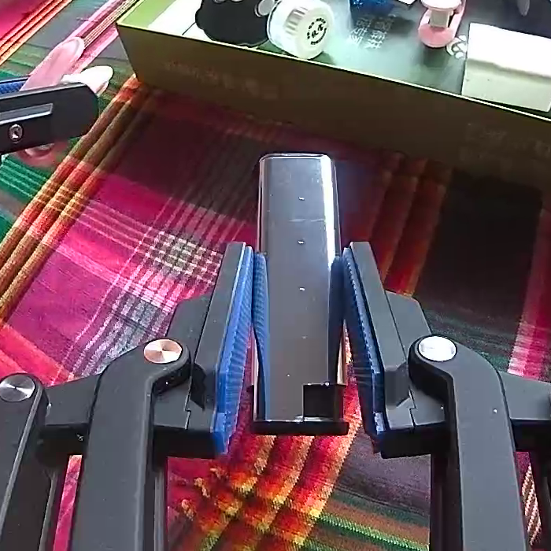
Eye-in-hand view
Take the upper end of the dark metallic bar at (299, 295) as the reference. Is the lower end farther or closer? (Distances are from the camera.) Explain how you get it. Ends: lower (297, 435); upper (300, 153)
Axis, upper to lower (right, down, forward): [-0.04, 0.89, -0.45]
Result: closer
